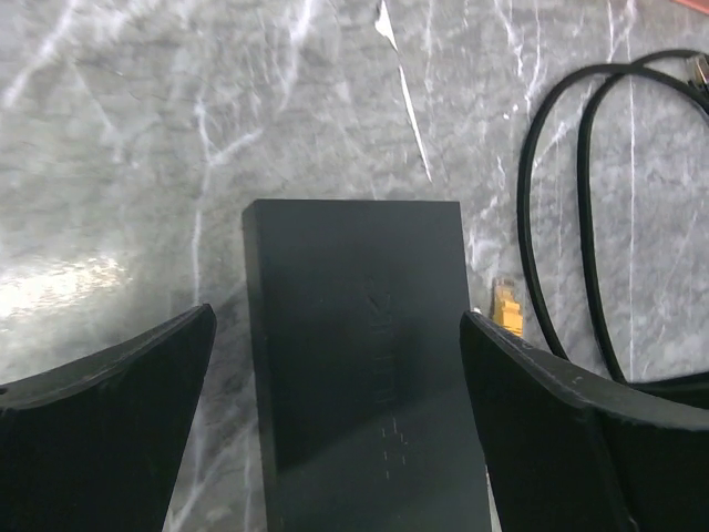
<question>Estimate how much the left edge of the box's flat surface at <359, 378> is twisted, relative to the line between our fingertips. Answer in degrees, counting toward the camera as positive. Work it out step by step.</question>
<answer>Normal (right, down, forward): [0.45, -0.09, -0.89]
Line between the fingertips: [1.00, 0.01, 0.00]
Result: 27</answer>
